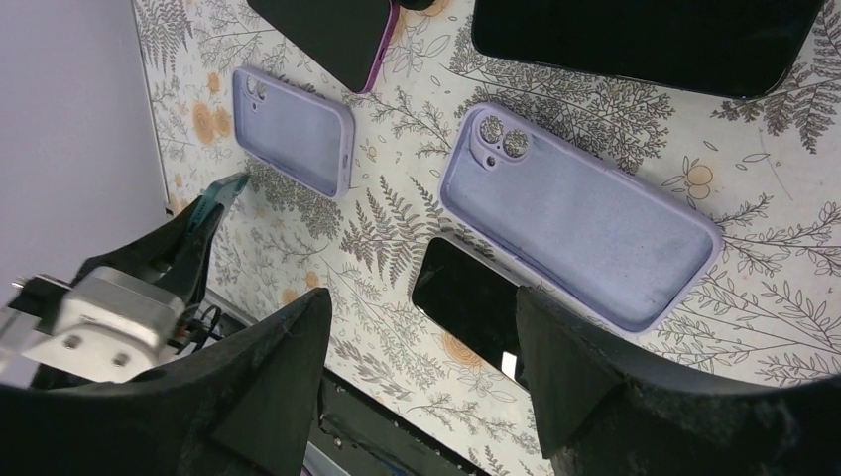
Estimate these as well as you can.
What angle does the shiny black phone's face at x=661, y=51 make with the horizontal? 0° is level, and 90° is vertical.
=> 1°
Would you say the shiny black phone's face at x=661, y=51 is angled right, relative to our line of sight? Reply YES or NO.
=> NO
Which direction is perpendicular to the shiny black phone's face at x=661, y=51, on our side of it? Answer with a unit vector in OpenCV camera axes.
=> [-0.60, 0.27, -0.75]
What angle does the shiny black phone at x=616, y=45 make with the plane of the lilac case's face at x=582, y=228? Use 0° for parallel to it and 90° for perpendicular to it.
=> 0°
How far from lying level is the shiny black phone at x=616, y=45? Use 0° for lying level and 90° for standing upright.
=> 0°
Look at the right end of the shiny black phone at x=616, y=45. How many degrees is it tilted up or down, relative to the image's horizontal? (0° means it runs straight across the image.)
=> down by 5°
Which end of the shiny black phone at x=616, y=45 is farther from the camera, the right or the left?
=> left
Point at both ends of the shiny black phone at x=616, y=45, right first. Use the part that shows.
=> x=796, y=61 and x=471, y=32
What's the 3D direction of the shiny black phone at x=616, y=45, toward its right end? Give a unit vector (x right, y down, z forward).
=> [0.79, 0.32, -0.52]
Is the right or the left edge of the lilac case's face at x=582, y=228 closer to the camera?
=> right
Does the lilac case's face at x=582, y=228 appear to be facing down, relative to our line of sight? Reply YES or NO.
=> YES
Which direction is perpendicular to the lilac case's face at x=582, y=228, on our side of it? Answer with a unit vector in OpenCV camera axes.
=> [-0.61, 0.30, -0.74]
